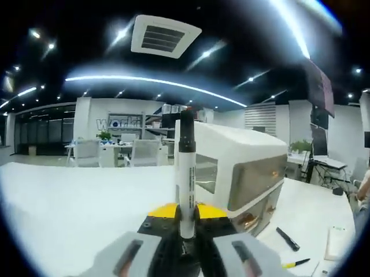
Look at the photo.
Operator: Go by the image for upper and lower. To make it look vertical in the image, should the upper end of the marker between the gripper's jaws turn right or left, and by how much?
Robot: Turn it 1° left.
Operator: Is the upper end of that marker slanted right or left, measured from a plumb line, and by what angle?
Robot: 2° left.
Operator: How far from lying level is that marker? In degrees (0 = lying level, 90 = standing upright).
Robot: 88°.
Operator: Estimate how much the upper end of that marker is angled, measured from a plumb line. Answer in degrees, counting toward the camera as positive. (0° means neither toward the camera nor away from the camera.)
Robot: -1
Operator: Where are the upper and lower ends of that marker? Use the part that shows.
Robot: column 187, row 110 and column 186, row 239
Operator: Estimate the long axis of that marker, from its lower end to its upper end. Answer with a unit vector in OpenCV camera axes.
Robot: (0.01, -1.00, 0.00)
